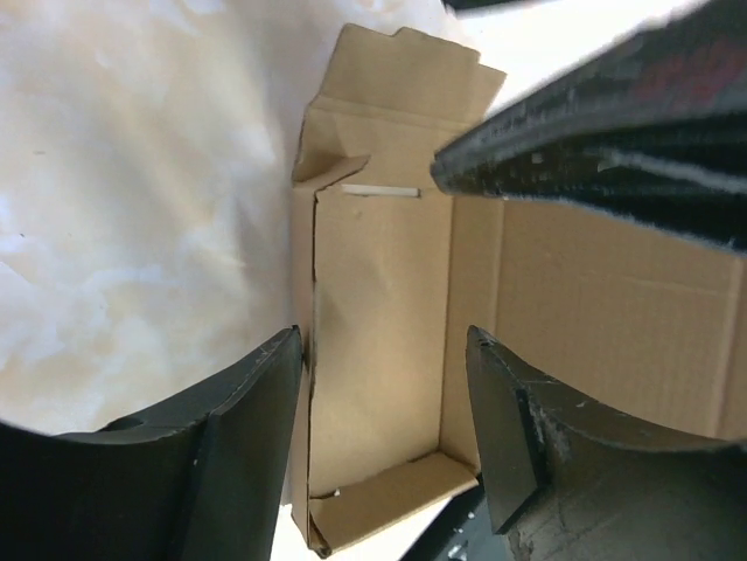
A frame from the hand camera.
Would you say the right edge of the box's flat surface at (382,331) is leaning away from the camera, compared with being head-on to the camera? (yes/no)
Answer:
yes
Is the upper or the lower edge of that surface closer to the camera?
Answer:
the upper edge
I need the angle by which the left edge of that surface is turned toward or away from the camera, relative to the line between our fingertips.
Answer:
toward the camera by 34°
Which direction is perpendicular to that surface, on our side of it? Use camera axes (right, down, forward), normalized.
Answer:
(0.53, 0.14, -0.84)
